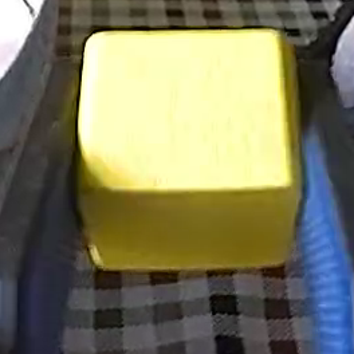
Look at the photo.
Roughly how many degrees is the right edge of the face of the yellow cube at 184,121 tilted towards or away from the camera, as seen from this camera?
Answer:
2° towards the camera
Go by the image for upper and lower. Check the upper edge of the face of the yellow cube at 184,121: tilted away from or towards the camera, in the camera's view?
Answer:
away from the camera
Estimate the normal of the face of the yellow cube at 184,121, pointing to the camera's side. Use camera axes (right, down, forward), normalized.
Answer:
[-0.03, -0.38, -0.93]
